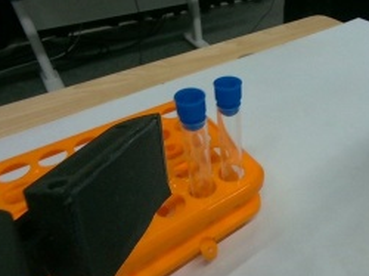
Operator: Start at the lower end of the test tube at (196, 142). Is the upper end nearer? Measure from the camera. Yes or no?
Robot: yes
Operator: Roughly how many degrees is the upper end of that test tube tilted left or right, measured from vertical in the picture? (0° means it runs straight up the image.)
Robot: 7° left
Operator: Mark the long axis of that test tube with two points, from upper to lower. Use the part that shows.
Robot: (189, 88) and (202, 197)
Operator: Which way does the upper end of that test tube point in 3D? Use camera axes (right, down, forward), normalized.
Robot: [-0.11, -0.72, -0.69]
